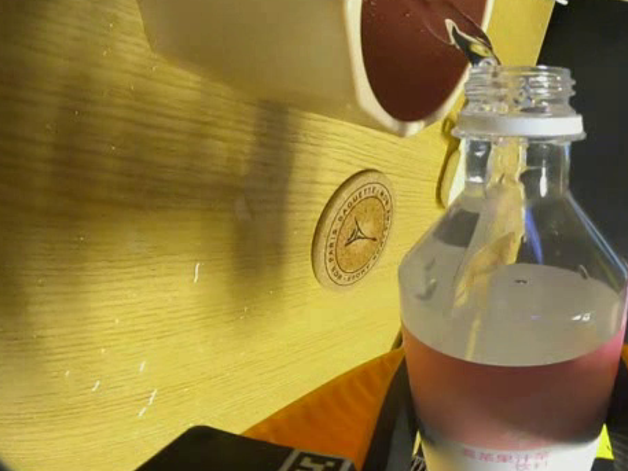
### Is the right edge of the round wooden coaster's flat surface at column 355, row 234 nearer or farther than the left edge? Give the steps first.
Normal (right, down, forward): [0.73, 0.30, -0.62]
Result: Farther

